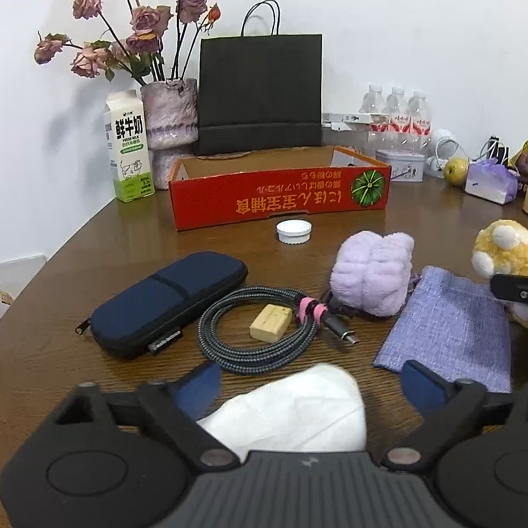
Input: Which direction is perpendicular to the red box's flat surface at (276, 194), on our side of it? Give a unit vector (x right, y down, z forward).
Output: (0.20, 0.49, -0.85)
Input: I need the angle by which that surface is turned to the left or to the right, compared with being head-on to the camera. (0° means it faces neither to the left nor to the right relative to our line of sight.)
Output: 13 degrees right
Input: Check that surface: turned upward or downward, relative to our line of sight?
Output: down
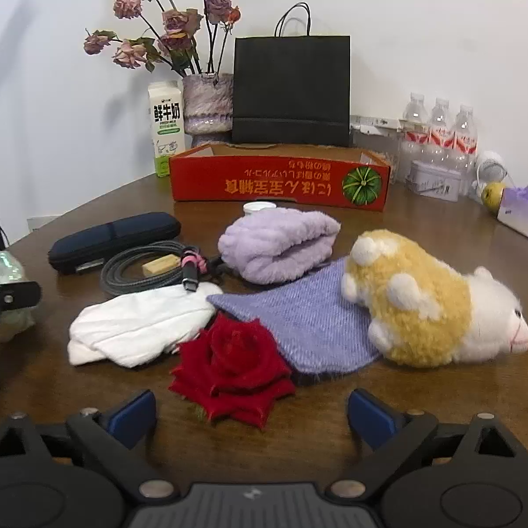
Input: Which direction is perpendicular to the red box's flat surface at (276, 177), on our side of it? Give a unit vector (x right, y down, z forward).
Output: (-0.12, 0.48, -0.87)
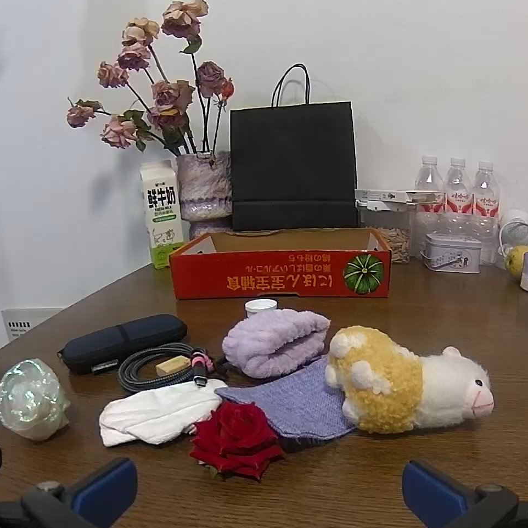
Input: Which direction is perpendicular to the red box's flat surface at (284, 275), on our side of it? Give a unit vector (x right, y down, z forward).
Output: (-0.14, 0.27, -0.95)
